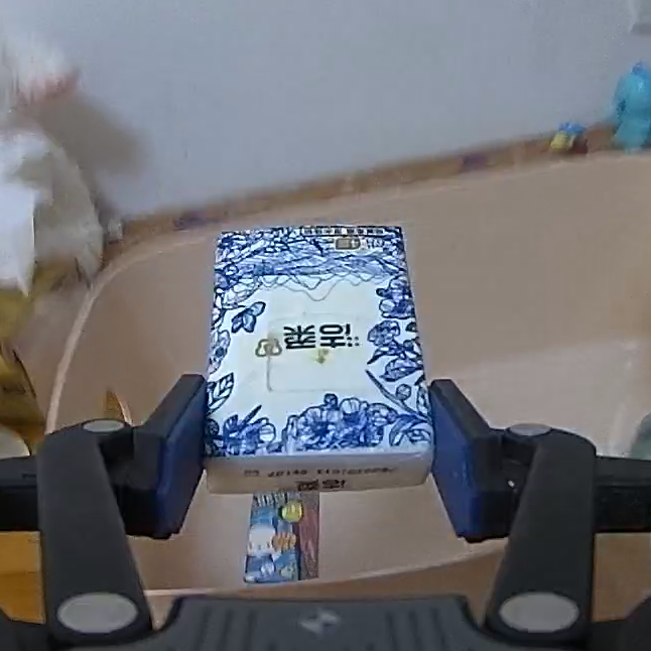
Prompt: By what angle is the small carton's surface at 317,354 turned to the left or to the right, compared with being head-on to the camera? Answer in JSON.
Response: {"direction": "none", "degrees": 0}

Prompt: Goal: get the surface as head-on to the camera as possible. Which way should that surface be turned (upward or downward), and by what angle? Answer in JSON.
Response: {"turn": "down", "degrees": 37}

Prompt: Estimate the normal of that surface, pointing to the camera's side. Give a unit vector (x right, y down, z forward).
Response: (0.01, -0.64, -0.77)

